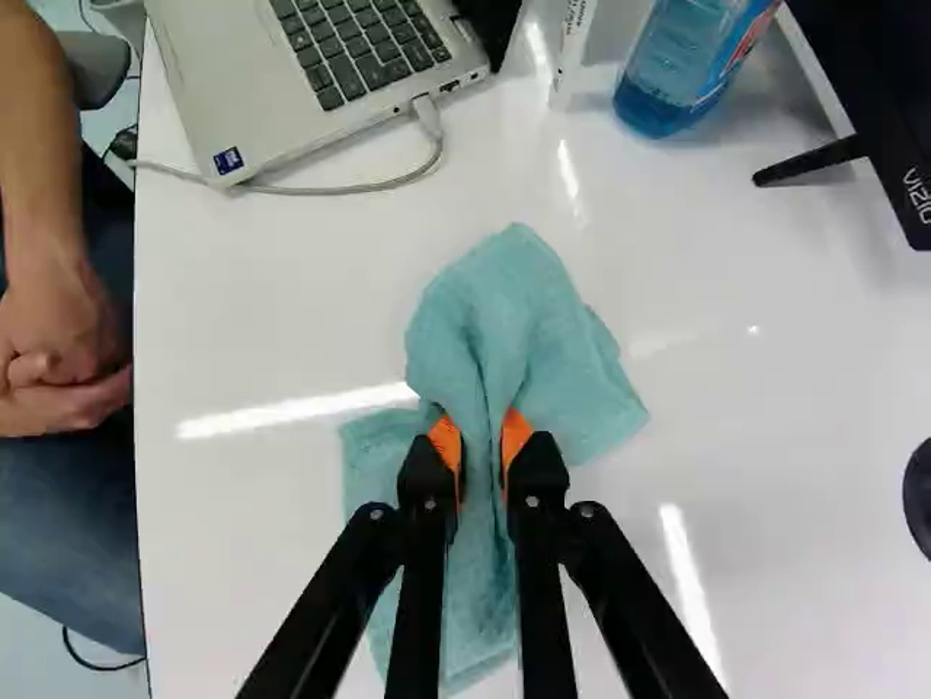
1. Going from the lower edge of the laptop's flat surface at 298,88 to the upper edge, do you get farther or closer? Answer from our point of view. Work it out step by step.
Normal (right, down, forward): x=-0.05, y=-0.22, z=-0.97
Result: Farther
